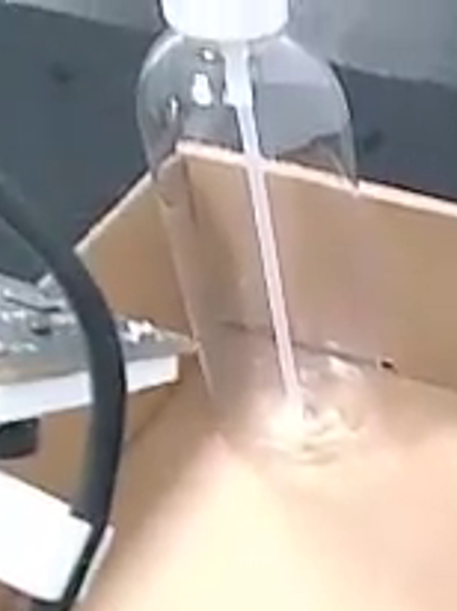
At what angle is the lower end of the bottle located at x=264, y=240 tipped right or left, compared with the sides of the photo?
right by 9 degrees
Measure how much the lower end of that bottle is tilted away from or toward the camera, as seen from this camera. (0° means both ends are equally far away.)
away from the camera by 32 degrees
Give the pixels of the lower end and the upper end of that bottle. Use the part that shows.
x=297, y=456 and x=227, y=0
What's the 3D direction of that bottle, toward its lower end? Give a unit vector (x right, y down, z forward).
(0.10, 0.83, 0.55)
